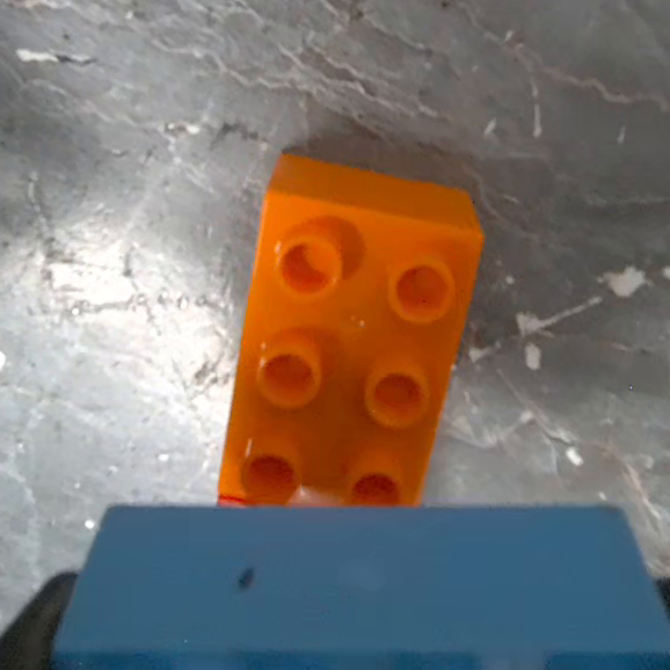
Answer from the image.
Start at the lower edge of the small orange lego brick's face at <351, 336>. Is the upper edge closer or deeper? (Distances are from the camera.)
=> Closer
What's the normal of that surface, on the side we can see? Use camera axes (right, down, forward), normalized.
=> x=-0.06, y=0.42, z=-0.91
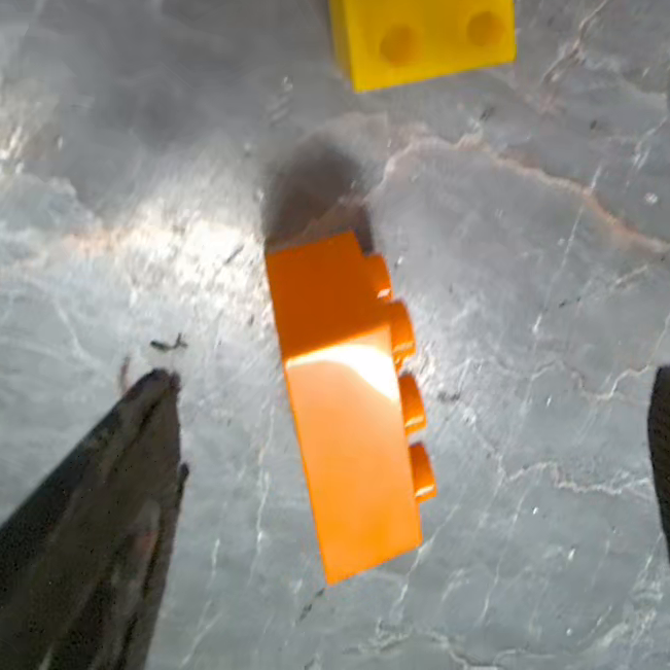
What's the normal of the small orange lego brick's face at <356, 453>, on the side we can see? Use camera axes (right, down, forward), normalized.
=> x=0.17, y=0.57, z=-0.80
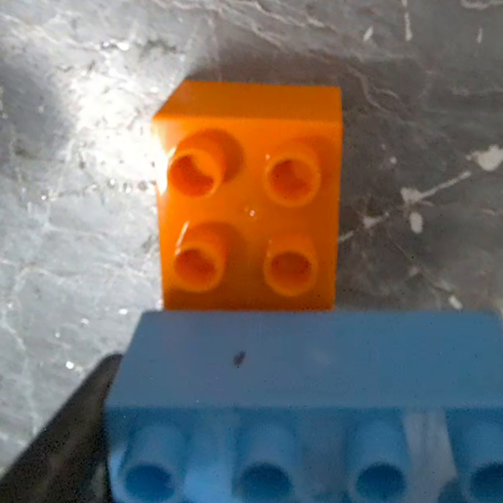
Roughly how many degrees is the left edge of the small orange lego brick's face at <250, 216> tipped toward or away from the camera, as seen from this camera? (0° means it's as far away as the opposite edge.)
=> 6 degrees away from the camera
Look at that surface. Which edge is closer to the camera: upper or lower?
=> The upper edge
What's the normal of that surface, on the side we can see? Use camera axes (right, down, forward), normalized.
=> x=-0.09, y=0.42, z=-0.90
